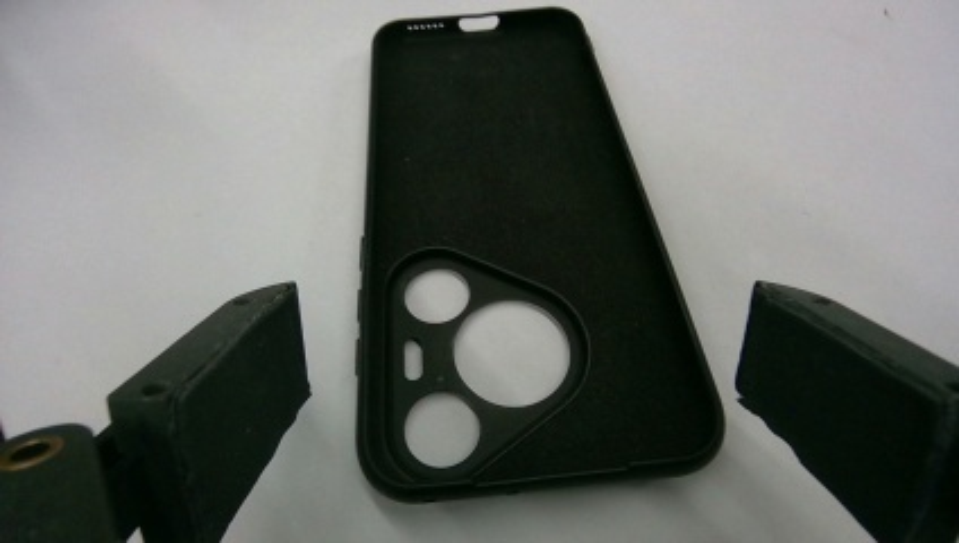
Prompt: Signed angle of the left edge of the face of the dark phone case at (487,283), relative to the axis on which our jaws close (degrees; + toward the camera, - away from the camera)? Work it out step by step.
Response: Normal (right, down, forward): (-0.04, -0.52, -0.85)
Line between the fingertips: (1.00, 0.01, 0.01)
Result: -3

